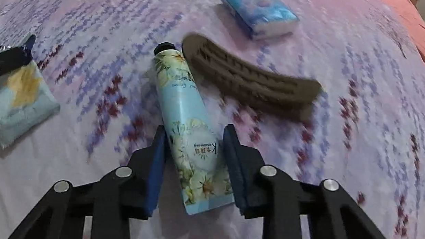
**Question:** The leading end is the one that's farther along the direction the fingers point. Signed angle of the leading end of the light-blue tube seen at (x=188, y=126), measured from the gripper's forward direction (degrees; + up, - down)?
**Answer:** 40

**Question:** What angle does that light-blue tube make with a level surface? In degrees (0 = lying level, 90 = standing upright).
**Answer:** 4 degrees

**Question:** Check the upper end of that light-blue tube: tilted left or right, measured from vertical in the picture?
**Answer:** left

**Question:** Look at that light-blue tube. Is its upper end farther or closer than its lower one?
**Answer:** farther

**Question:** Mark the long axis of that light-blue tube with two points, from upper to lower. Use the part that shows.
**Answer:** (x=164, y=43) and (x=215, y=208)

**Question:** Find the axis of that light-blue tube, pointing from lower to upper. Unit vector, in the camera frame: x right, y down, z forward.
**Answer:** (-0.32, -0.87, 0.37)

